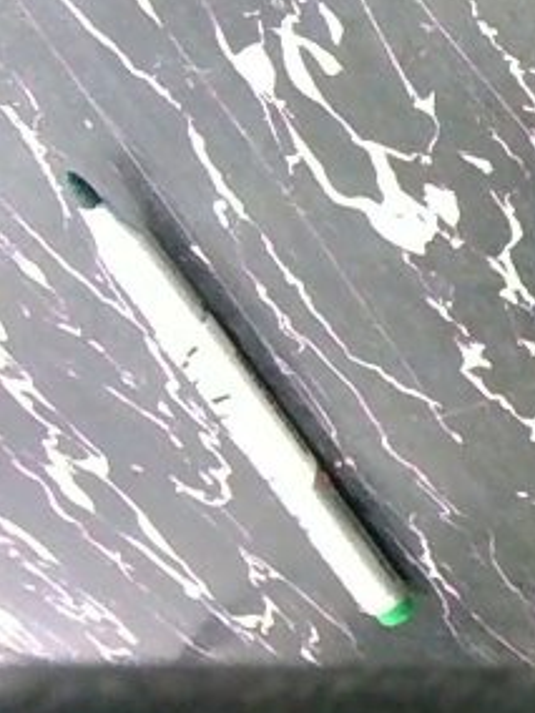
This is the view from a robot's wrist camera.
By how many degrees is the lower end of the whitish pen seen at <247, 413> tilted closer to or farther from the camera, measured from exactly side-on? 31 deg farther
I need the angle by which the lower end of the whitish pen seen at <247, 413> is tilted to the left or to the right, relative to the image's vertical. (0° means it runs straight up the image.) 36 deg right
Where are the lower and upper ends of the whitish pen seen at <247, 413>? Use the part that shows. <400, 624> and <71, 172>
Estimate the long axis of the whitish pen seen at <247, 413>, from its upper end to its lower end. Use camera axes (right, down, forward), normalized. x=0.43, y=0.77, z=0.47
